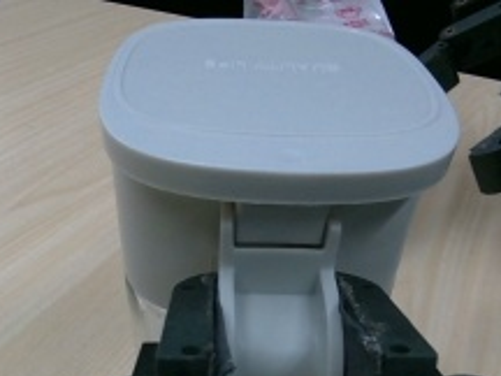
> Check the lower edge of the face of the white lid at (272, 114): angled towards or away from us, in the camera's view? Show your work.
Normal (right, down, forward): x=0.03, y=-0.78, z=-0.63
Result: Towards us.
